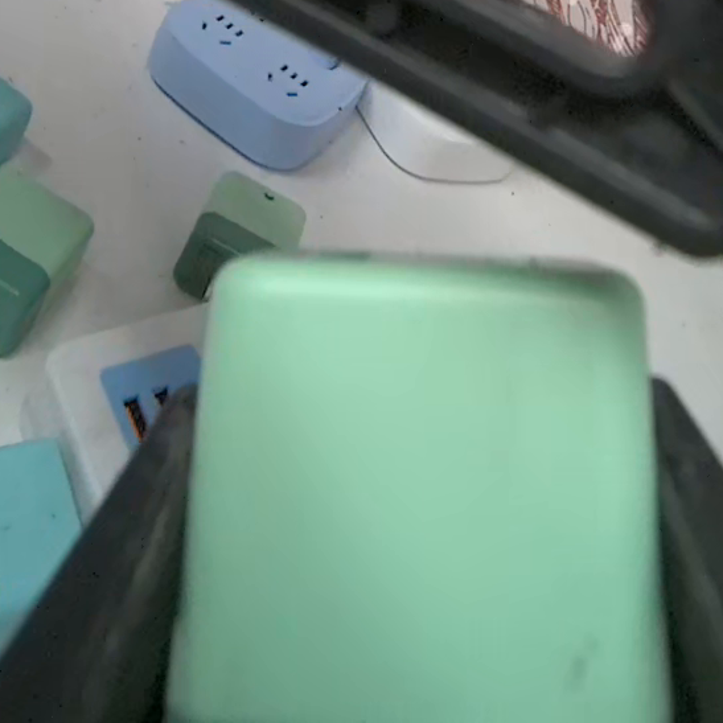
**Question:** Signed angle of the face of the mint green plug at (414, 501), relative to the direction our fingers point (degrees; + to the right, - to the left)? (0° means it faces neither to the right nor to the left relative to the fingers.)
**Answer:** -2

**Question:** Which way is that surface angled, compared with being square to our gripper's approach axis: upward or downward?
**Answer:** up

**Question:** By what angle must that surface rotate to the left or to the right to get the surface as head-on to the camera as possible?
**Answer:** turn it 1° right

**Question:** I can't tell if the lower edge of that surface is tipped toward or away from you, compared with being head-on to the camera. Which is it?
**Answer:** away

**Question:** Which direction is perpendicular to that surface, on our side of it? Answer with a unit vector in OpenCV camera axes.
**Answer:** x=-0.08, y=0.11, z=-0.99

